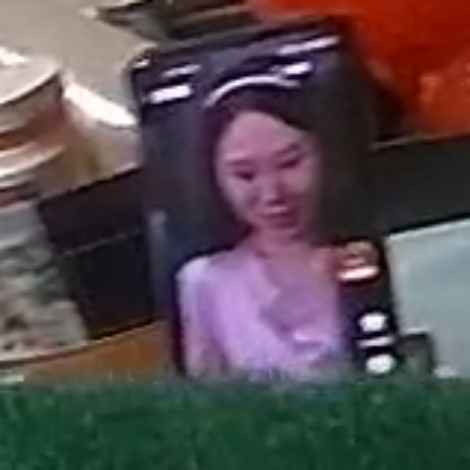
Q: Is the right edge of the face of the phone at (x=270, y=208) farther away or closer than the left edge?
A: closer
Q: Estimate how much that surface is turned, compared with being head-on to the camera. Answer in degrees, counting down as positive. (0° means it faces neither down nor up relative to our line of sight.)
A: 1
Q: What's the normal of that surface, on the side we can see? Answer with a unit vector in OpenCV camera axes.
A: [-0.40, 0.03, -0.92]
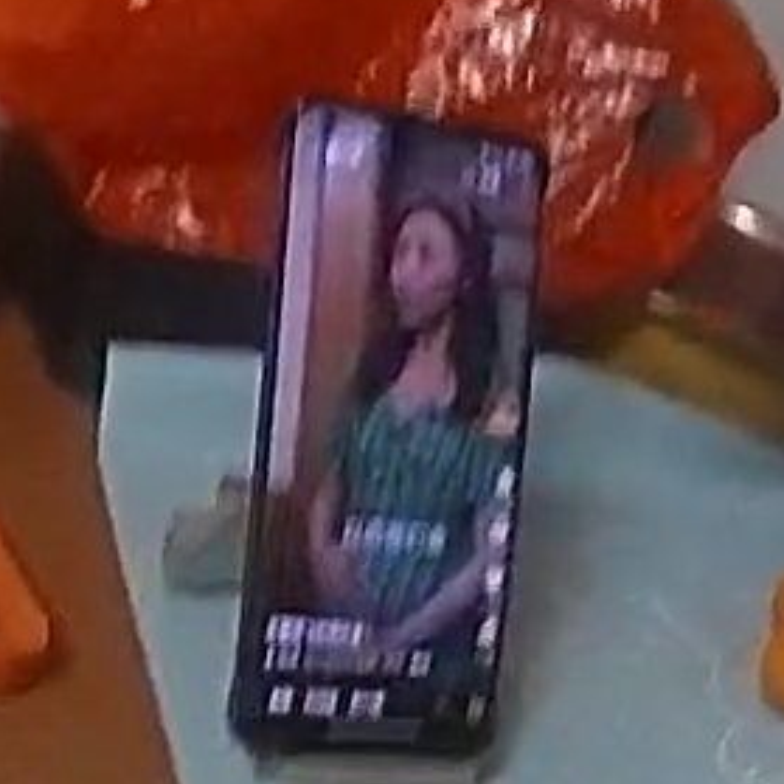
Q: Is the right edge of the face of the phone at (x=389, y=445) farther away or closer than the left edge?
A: farther away
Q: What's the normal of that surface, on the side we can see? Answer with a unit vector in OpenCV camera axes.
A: [0.46, 0.02, -0.89]
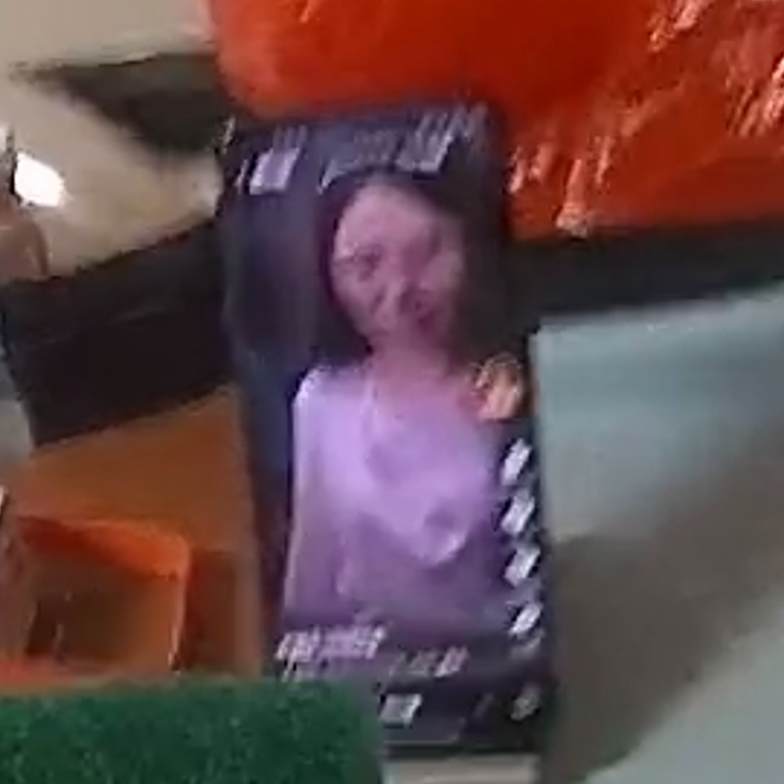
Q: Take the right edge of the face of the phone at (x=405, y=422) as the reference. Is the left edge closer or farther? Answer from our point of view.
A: farther
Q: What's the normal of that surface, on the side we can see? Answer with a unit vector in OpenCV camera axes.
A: [-0.16, 0.05, -0.99]
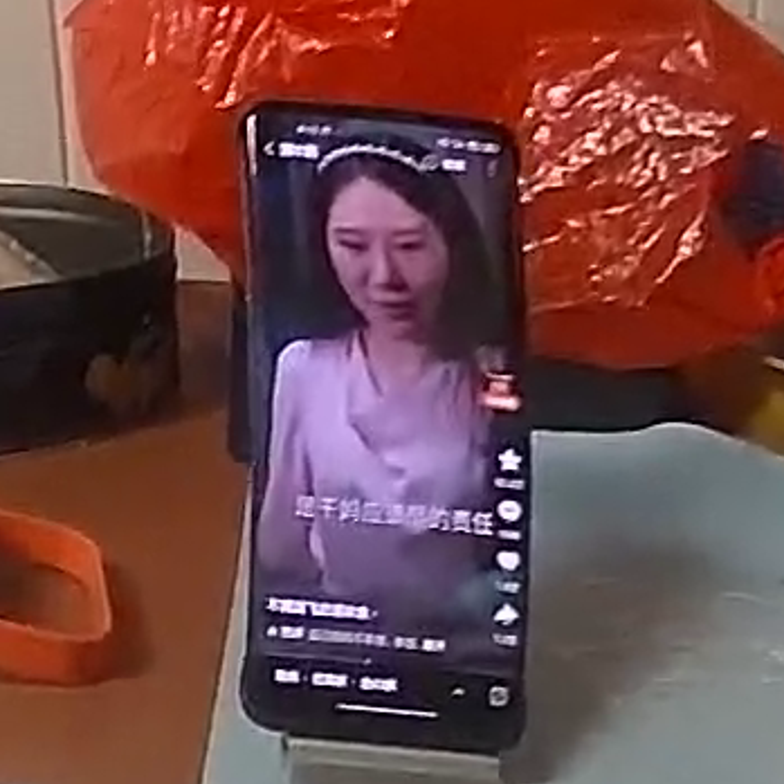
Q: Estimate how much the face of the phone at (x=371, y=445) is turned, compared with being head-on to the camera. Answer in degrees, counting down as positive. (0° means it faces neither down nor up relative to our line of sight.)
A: -6
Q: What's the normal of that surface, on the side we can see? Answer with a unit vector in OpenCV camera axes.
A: [0.15, -0.15, -0.98]
